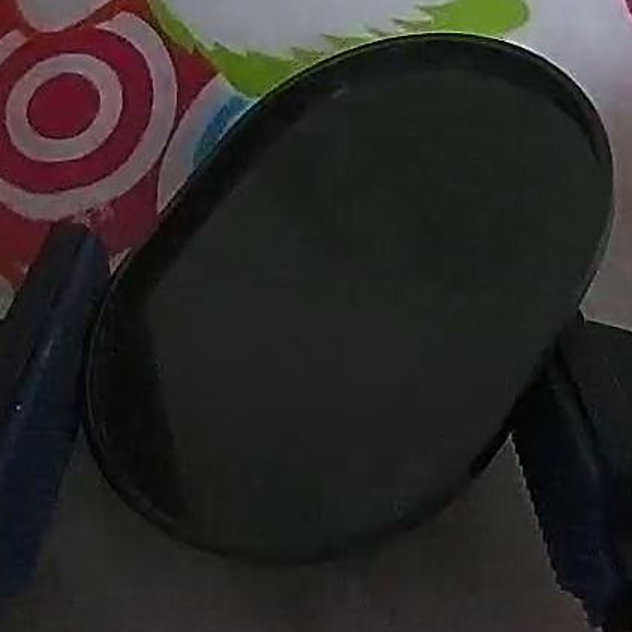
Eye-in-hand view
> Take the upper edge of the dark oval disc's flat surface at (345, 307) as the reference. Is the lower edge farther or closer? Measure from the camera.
Closer.
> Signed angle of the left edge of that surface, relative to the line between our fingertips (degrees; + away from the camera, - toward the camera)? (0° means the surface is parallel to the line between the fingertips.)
18
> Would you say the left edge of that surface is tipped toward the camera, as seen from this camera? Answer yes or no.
No.
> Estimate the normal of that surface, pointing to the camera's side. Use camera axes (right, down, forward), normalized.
x=-0.28, y=-0.47, z=-0.84
